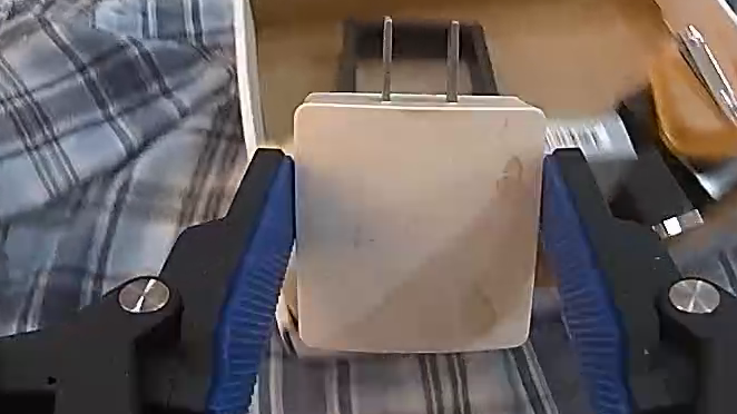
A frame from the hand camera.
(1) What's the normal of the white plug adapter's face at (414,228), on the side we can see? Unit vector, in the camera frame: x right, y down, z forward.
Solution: [-0.03, 0.26, -0.96]
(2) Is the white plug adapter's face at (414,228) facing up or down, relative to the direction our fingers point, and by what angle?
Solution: 18° up
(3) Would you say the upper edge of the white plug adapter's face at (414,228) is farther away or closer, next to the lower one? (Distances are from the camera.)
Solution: closer
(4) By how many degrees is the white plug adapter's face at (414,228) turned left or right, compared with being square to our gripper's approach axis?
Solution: 2° right
